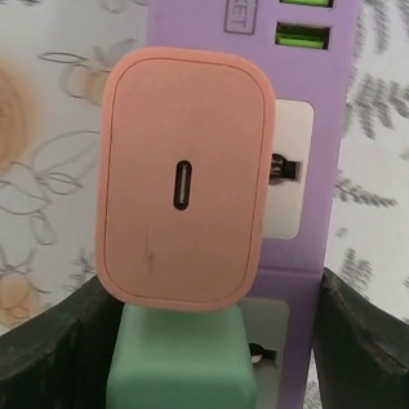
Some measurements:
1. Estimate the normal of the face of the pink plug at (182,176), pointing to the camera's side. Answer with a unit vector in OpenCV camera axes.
x=0.01, y=0.18, z=-0.98
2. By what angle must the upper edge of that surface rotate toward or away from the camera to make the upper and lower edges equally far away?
Turn it away from the camera by 7°
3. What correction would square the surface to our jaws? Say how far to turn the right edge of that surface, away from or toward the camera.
Turn it toward the camera by 3°
